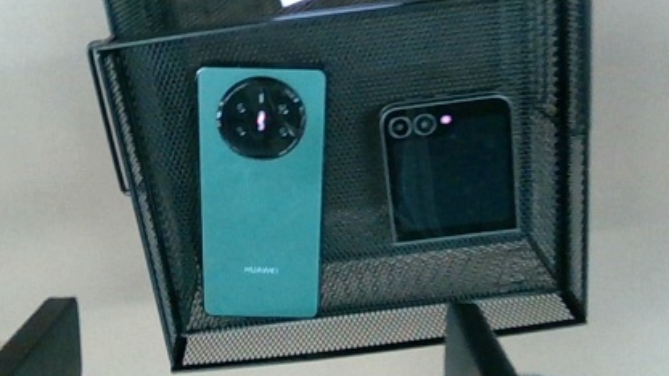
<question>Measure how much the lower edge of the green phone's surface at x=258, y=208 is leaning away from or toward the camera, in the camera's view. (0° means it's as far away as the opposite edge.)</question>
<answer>Away from the camera by 27°</answer>
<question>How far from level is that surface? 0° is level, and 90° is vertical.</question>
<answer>2°</answer>
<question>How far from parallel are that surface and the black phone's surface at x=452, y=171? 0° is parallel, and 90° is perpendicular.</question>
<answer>2°</answer>
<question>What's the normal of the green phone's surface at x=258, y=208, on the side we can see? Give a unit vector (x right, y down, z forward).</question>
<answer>x=0.03, y=0.42, z=-0.91</answer>
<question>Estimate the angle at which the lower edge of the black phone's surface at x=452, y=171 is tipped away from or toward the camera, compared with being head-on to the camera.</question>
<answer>Away from the camera by 22°</answer>
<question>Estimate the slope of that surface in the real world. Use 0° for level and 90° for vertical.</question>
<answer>3°</answer>
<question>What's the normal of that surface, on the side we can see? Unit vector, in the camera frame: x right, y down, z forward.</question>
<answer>x=0.02, y=0.39, z=-0.92</answer>
